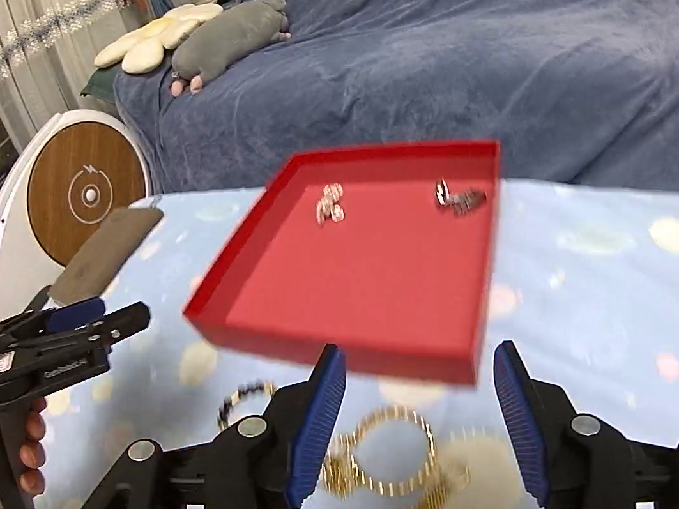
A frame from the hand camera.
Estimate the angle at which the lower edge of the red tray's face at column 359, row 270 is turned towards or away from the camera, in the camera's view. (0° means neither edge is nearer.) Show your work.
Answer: Normal (right, down, forward): [-0.31, -0.69, -0.65]
Result: 44 deg towards.
